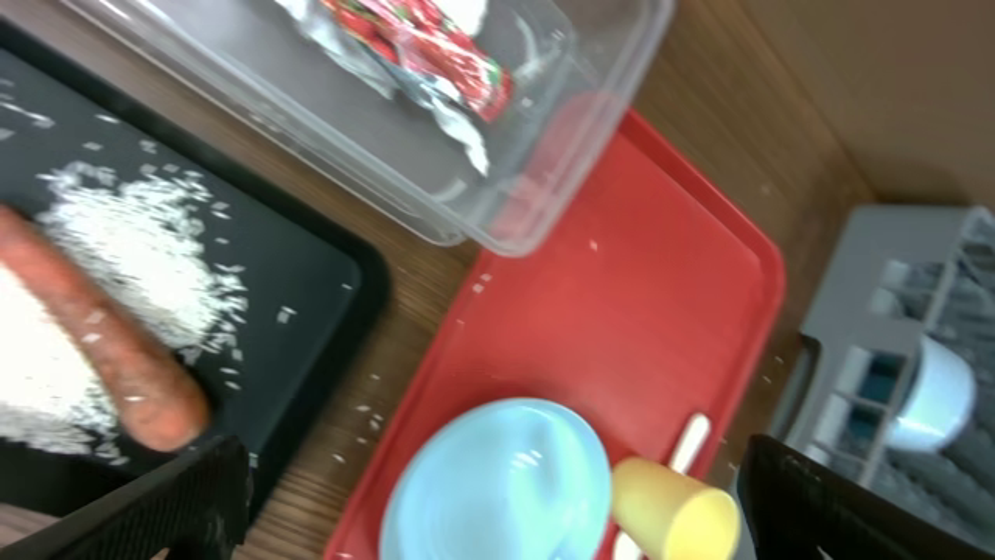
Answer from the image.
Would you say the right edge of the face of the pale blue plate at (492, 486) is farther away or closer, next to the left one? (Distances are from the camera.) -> farther away
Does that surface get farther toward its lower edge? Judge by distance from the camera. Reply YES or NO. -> YES
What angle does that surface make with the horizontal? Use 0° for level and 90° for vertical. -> 2 degrees
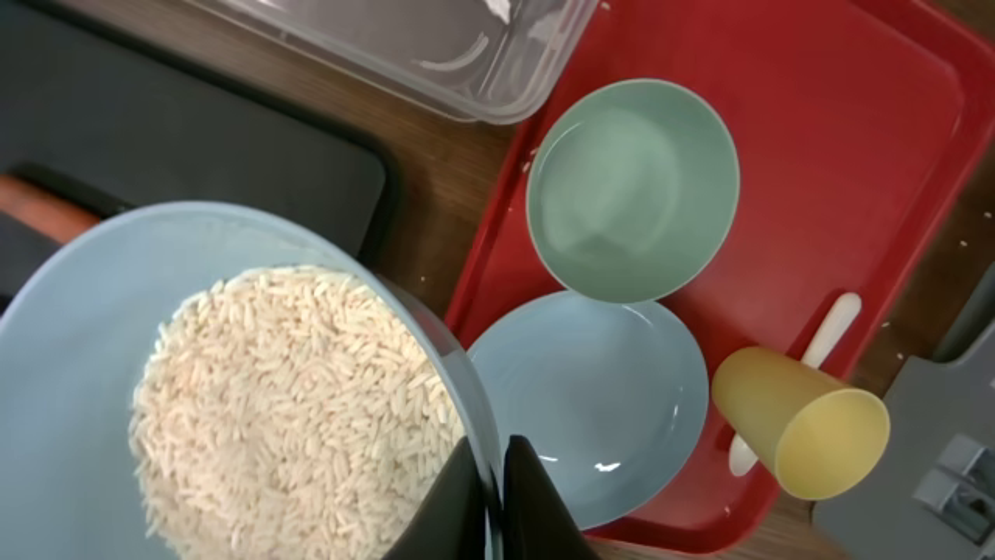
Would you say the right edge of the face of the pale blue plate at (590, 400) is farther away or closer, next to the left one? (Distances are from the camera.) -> farther away
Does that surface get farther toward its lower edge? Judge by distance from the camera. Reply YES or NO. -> YES
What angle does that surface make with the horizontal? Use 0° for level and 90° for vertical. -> 2 degrees
